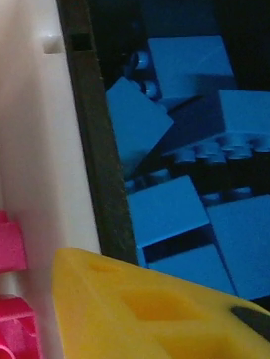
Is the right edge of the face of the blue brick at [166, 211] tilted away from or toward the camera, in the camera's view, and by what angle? away by 33°
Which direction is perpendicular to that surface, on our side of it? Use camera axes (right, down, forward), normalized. (0.49, -0.14, -0.86)
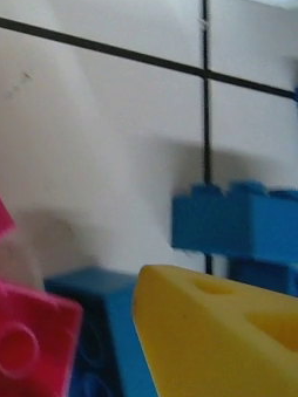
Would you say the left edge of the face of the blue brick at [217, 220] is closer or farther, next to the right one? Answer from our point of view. farther
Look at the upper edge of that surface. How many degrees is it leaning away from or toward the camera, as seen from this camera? away by 3°
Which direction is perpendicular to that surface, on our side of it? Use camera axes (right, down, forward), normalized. (-0.75, -0.07, -0.66)
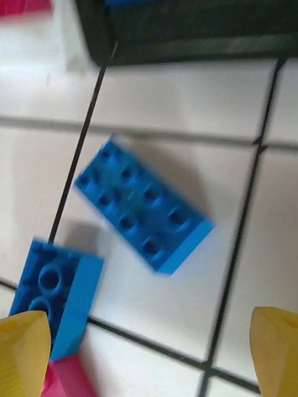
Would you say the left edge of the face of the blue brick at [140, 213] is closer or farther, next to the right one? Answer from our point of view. farther
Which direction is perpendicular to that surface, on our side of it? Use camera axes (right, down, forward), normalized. (-0.41, -0.23, -0.88)
